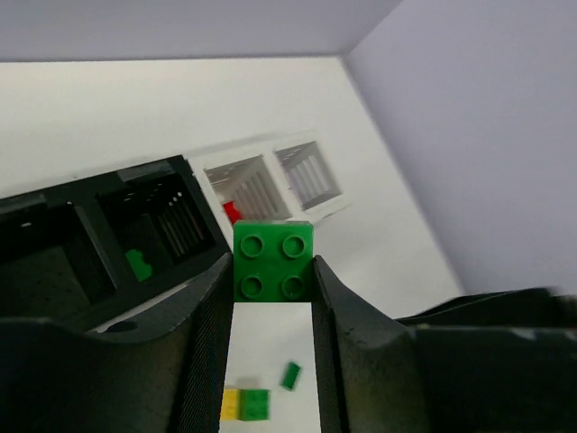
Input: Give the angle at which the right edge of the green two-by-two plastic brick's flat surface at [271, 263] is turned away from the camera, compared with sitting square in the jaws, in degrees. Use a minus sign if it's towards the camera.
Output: 2
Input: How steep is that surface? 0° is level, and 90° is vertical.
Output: 38°
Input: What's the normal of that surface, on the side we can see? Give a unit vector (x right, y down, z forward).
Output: [0.03, -0.06, -1.00]
